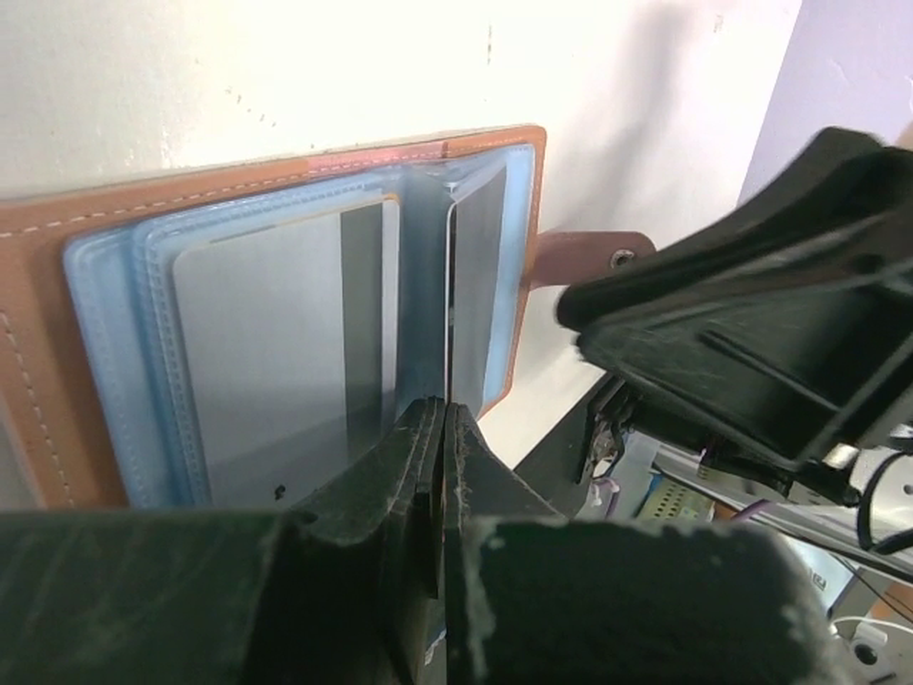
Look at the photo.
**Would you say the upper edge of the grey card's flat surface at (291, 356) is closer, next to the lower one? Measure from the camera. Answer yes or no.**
yes

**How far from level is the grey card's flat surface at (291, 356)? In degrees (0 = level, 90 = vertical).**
2 degrees

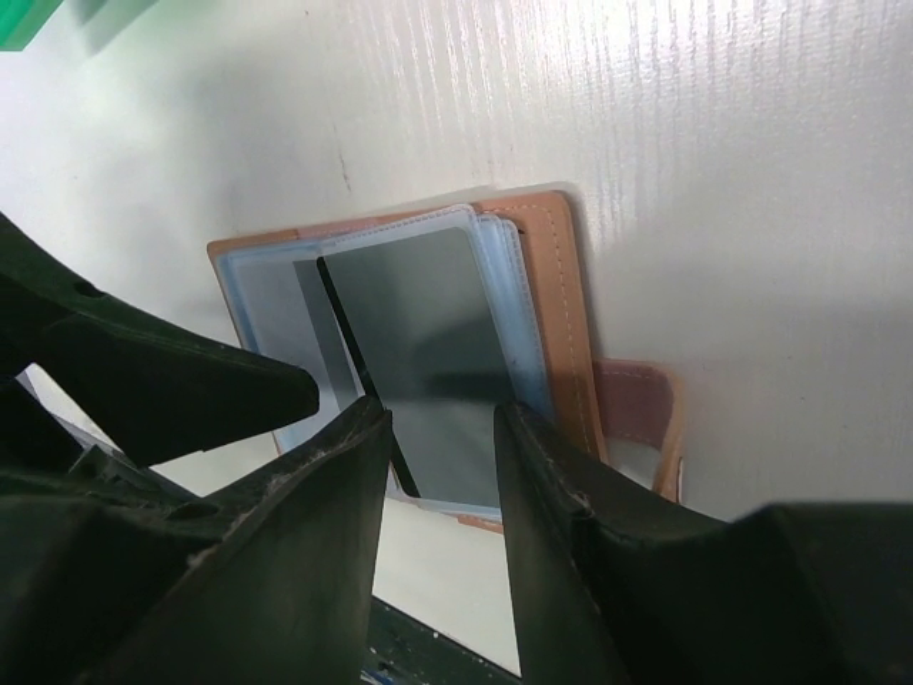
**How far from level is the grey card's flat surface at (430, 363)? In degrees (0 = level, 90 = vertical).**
3 degrees

